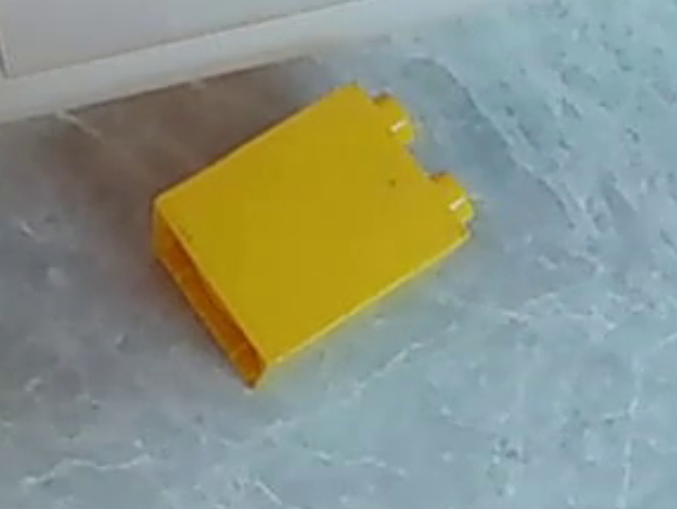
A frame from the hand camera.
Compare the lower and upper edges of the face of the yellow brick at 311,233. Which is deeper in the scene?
upper

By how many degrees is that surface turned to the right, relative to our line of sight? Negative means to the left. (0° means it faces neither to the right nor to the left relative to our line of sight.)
7

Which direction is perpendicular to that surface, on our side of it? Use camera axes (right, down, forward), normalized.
x=0.13, y=-0.20, z=-0.97

